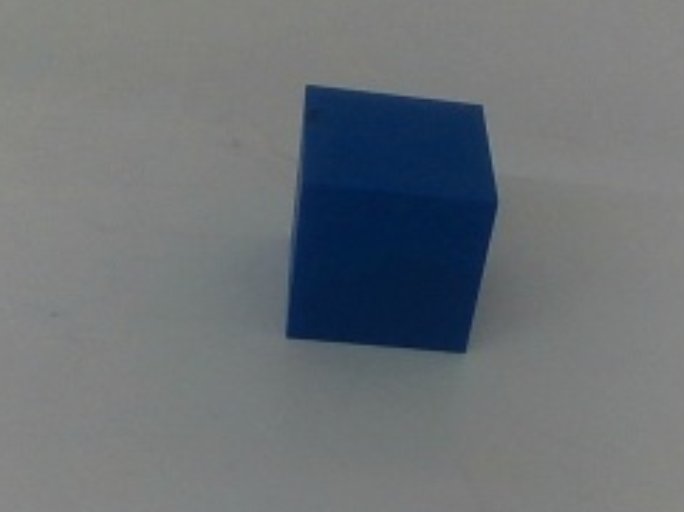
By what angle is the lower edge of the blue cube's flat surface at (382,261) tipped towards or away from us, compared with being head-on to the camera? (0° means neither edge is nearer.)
35 degrees away from us

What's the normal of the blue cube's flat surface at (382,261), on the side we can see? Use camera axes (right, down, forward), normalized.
(-0.03, 0.57, -0.82)

